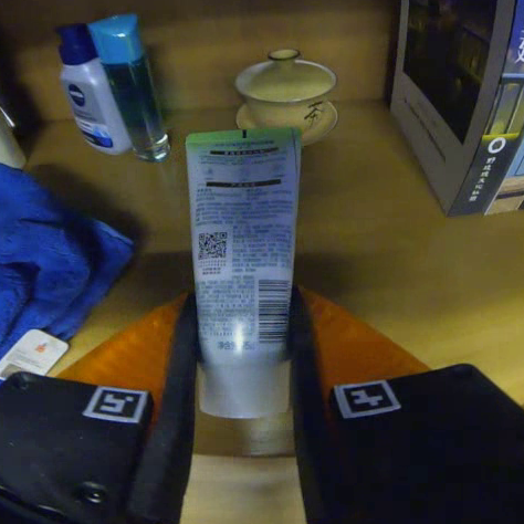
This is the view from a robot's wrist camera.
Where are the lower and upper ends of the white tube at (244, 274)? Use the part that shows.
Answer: (244, 417) and (243, 128)
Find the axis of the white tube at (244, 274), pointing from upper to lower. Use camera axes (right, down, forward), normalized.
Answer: x=0.00, y=0.99, z=0.12
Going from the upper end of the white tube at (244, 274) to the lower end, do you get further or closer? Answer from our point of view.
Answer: Further
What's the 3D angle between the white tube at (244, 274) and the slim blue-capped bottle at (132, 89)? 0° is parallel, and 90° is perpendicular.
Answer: 54 degrees
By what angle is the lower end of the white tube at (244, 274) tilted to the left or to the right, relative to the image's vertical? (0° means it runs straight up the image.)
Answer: 0 degrees
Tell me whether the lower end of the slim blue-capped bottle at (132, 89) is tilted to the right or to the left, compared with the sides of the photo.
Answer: To the right
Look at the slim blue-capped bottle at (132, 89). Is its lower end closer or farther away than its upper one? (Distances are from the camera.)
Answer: Farther away
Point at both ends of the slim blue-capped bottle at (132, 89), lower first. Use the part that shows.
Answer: (158, 161) and (110, 17)
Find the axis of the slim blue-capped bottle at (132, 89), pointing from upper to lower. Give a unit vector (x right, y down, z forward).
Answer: x=0.05, y=0.48, z=0.88
